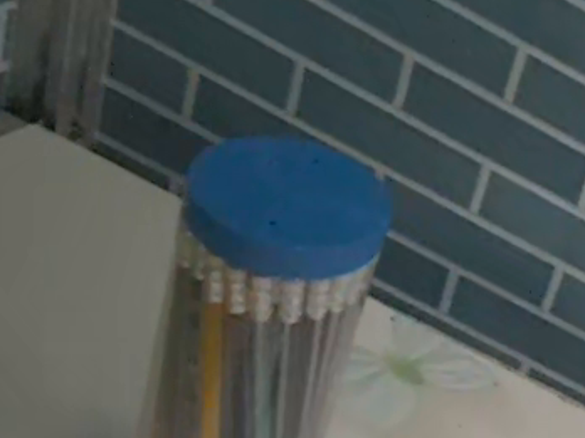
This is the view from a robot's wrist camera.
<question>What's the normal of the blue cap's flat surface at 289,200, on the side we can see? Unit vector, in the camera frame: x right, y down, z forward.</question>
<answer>[0.18, -0.74, -0.65]</answer>
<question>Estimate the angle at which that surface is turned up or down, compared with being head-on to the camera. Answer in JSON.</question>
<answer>{"direction": "up", "degrees": 50}</answer>
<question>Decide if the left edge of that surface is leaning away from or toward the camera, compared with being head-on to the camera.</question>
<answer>Toward.</answer>
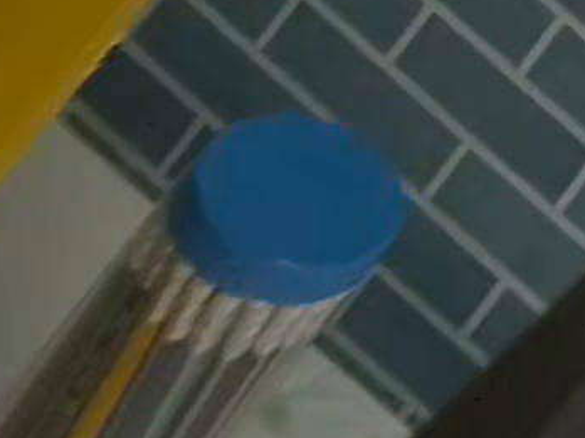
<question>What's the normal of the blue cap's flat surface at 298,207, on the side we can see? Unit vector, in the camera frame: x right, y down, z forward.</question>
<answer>[0.46, -0.60, -0.65]</answer>
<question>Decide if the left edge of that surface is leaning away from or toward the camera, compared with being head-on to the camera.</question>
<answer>Toward.</answer>
